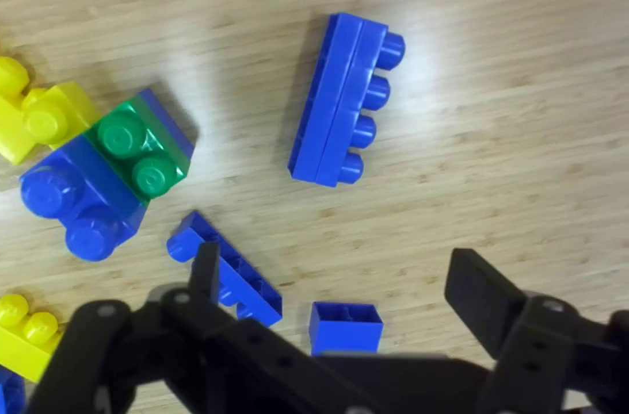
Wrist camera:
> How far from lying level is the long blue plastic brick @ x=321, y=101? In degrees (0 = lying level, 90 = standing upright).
0°.
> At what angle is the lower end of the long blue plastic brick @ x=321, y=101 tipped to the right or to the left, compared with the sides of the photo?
17° left.
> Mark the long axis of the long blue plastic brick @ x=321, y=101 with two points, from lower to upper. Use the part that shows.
x=297, y=179 and x=348, y=14
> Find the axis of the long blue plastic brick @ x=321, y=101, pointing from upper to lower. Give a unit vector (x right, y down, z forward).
x=-0.29, y=0.90, z=0.33
